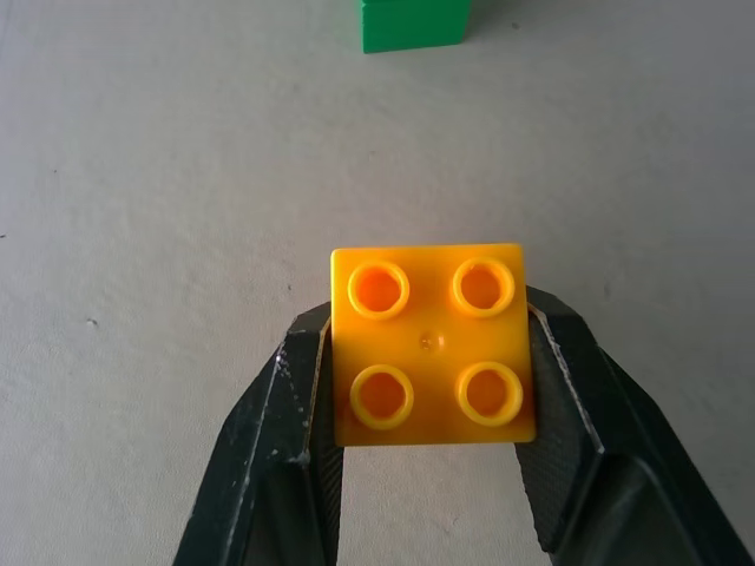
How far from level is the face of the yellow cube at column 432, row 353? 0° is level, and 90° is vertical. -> 5 degrees
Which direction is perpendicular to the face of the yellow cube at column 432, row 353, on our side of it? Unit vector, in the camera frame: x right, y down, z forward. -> x=-0.07, y=-0.20, z=-0.98
